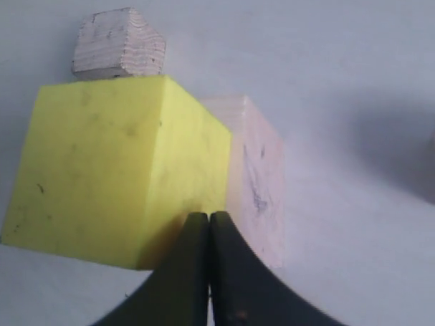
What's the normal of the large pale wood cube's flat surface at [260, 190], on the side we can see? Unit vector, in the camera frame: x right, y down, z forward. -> [0.91, -0.04, -0.41]
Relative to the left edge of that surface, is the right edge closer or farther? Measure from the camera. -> Farther
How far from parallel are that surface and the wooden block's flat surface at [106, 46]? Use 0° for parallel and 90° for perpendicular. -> 88°
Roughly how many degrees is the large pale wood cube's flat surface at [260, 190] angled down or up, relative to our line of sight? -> Up by 2°
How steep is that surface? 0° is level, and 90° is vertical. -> 90°
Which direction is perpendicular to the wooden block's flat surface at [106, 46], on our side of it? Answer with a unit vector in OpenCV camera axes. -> [-0.38, -0.23, -0.90]
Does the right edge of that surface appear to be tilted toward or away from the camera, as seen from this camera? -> Toward the camera
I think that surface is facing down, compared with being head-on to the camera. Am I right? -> No
